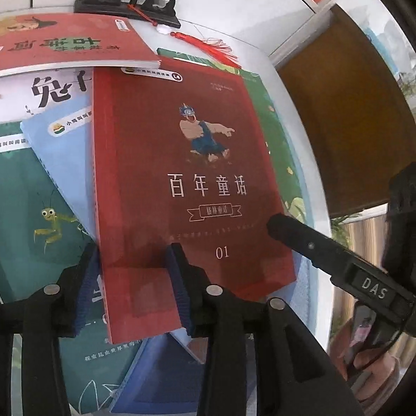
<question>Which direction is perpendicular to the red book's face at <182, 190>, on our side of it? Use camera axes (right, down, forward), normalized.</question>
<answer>(0.57, -0.22, -0.79)</answer>
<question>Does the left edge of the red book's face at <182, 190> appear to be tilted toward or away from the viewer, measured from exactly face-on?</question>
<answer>Toward.</answer>
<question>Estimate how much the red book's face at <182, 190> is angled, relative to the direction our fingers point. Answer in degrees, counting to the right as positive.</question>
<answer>17</answer>
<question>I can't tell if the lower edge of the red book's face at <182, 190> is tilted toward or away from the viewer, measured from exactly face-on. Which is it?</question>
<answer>Toward.</answer>
